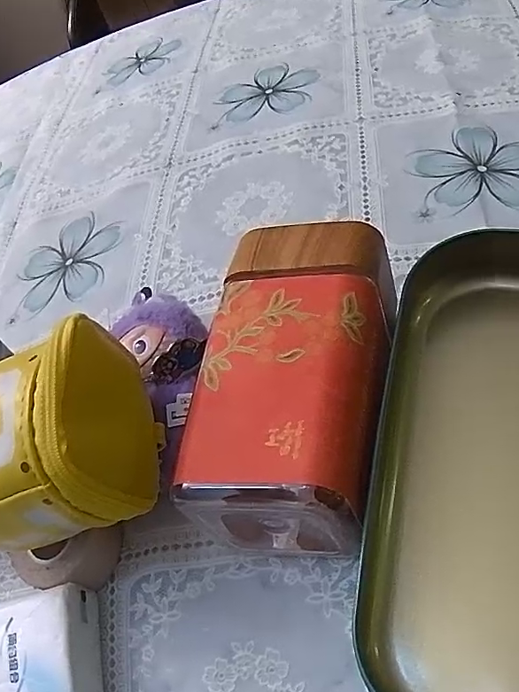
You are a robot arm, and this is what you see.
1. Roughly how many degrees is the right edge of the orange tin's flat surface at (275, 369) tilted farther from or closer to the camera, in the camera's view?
21° closer
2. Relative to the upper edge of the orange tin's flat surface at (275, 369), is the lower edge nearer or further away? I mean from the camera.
nearer
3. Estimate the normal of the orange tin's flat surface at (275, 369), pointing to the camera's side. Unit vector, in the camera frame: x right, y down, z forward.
[-0.32, -0.56, -0.77]
